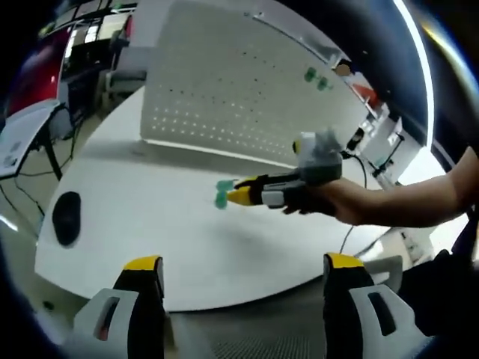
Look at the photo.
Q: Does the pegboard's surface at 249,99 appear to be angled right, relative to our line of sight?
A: Yes
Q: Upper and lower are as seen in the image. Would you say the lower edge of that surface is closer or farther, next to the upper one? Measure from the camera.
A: Farther
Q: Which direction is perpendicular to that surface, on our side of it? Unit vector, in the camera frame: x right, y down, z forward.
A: [0.22, 0.71, -0.66]
